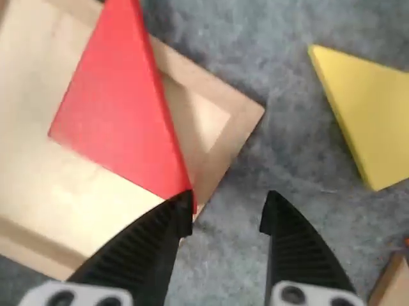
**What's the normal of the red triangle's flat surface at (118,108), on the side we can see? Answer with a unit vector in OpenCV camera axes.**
x=-0.16, y=0.34, z=-0.93

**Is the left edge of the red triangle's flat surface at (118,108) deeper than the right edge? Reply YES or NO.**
YES

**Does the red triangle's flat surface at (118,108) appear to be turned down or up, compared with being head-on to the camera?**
Down

